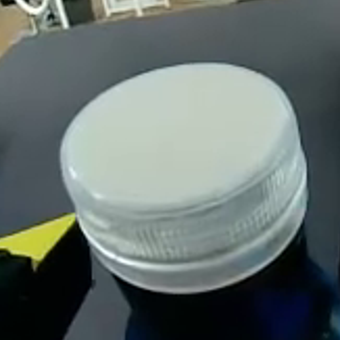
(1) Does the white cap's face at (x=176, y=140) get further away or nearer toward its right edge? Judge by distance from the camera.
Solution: Nearer
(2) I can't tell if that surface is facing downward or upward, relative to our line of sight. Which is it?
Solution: Up
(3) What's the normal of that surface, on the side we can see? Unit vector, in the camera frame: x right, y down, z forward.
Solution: x=-0.23, y=-0.68, z=-0.70
